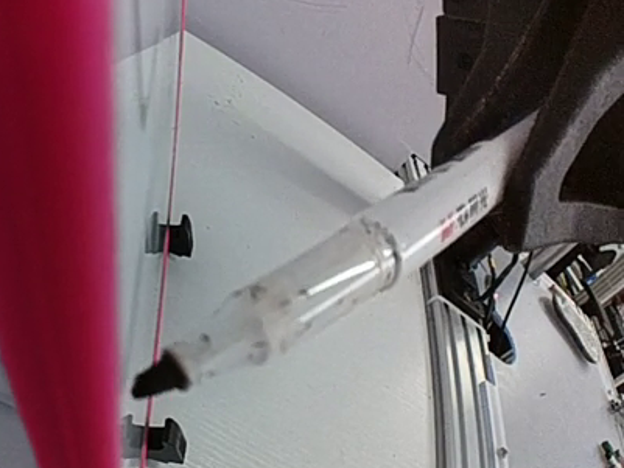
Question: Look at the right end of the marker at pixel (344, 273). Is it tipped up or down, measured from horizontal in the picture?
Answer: Up

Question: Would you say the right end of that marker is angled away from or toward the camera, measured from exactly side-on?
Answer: Away

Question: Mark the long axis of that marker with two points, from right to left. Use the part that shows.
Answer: (541, 127) and (135, 399)

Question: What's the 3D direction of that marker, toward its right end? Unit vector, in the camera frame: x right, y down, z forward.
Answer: x=0.69, y=-0.39, z=0.61

